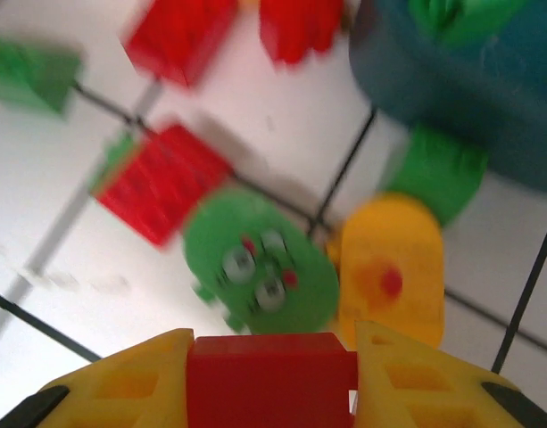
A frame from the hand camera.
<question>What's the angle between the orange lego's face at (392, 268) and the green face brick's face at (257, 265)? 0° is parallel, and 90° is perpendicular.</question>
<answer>1 degree</answer>
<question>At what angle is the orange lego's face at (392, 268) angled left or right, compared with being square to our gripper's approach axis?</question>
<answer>right by 1 degree</answer>
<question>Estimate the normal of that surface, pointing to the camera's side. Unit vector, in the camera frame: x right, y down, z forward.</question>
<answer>[0.03, -0.19, -0.98]</answer>
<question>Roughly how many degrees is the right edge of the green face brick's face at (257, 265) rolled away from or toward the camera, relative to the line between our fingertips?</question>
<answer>away by 1 degree</answer>
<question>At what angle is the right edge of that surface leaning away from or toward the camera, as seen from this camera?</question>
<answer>0 degrees</answer>
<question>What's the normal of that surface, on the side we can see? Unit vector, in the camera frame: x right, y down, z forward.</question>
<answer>[0.04, -0.18, -0.98]</answer>
